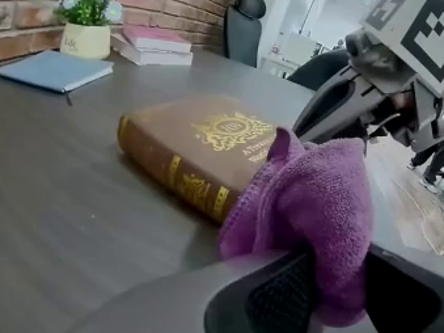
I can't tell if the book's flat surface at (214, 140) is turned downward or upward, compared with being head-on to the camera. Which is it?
Up.

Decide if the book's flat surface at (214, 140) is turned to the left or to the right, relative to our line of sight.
Right.

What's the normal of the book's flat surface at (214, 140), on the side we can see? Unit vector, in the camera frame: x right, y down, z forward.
(0.12, -0.78, -0.61)

